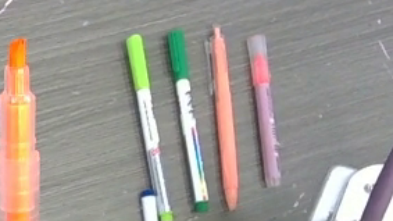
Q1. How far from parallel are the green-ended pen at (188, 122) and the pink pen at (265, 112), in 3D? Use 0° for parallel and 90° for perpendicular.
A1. 4°

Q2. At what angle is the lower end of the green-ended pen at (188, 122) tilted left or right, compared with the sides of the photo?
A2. 9° right

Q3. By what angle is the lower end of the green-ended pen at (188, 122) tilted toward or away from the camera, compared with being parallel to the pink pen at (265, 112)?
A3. 3° away

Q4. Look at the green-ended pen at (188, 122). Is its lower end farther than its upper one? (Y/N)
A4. N

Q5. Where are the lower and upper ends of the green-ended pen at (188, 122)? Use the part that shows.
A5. (203, 211) and (173, 30)

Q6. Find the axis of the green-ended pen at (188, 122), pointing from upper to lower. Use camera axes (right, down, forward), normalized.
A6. (0.17, 0.95, -0.25)

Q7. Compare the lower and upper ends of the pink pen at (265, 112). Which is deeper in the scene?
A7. Upper

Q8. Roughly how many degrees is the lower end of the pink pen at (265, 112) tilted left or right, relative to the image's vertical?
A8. 7° right

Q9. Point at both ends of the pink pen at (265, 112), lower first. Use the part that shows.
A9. (274, 186) and (255, 35)

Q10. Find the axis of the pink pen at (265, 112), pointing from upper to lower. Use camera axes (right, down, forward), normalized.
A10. (0.11, 0.95, -0.30)

